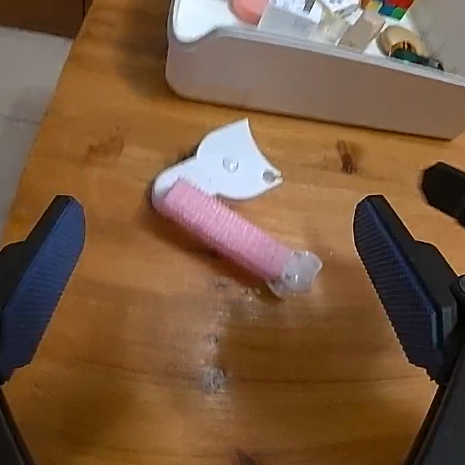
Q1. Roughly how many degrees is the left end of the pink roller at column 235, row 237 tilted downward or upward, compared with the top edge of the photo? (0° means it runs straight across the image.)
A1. 35° up

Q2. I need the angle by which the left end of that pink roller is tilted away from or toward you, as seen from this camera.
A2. 15° toward

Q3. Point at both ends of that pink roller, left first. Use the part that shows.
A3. column 163, row 185 and column 310, row 286

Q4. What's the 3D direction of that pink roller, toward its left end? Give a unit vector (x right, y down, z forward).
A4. x=-0.79, y=-0.56, z=-0.24

